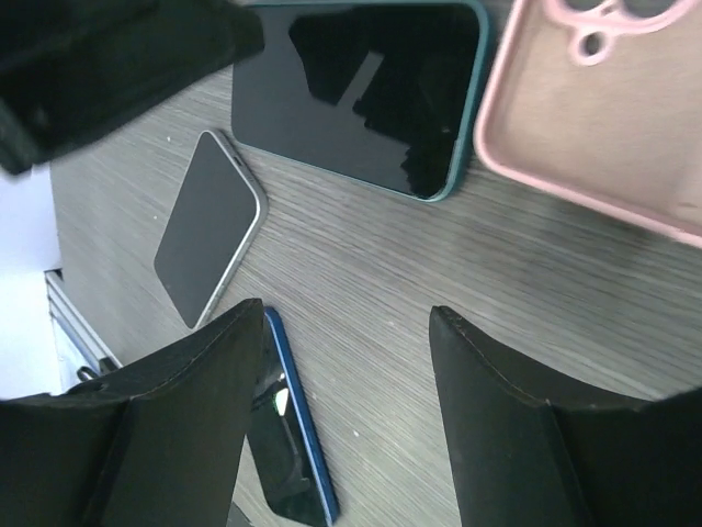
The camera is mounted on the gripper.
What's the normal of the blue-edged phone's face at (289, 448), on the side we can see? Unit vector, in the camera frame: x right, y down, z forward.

(-0.66, 0.20, -0.73)

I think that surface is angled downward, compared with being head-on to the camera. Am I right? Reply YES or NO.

YES

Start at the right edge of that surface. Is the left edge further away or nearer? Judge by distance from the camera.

Further away

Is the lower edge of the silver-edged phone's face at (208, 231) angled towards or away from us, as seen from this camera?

Away

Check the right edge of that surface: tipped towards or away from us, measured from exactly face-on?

Towards

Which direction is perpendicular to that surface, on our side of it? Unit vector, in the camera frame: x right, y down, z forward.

(-0.64, 0.21, -0.74)

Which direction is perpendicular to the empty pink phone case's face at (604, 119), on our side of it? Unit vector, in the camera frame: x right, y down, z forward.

(-0.67, 0.24, -0.70)

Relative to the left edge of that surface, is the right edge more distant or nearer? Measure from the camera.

Nearer

